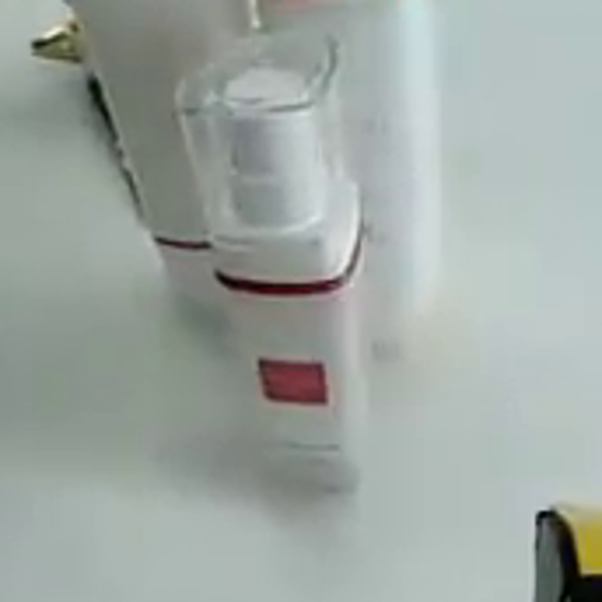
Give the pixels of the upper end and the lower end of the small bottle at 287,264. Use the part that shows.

245,39 and 319,489

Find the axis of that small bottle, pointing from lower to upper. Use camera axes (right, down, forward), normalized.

(-0.12, -0.74, -0.66)

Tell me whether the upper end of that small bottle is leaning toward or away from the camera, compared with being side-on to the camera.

Toward the camera

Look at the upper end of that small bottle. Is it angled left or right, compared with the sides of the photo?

Left

